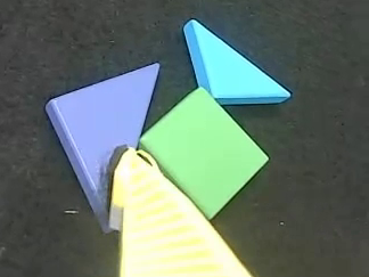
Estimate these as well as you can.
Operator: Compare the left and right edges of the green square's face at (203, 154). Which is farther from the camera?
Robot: Right.
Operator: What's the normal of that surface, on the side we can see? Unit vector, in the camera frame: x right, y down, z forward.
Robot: x=0.48, y=-0.29, z=-0.83
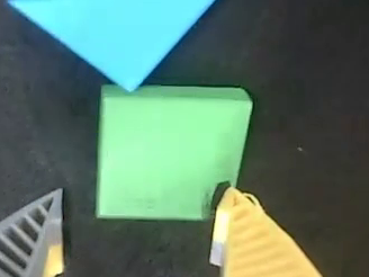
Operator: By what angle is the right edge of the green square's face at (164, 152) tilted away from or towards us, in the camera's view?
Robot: 8° away.
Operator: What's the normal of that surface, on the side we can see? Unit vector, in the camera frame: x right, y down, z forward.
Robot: x=0.14, y=0.52, z=-0.84
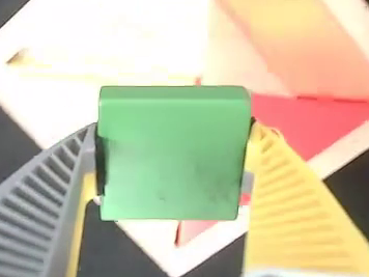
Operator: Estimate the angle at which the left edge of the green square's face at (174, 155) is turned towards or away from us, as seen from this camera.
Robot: 2° towards.
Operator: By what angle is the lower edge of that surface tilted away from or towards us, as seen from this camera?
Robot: 27° away.
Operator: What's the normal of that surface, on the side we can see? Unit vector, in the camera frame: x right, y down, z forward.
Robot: x=0.05, y=0.42, z=-0.90
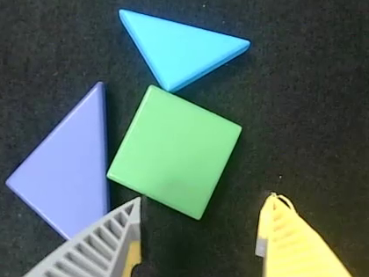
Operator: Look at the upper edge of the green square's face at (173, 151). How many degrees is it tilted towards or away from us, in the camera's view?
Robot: 4° away.
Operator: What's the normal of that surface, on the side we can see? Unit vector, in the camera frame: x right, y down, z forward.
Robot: x=0.04, y=-0.11, z=-0.99
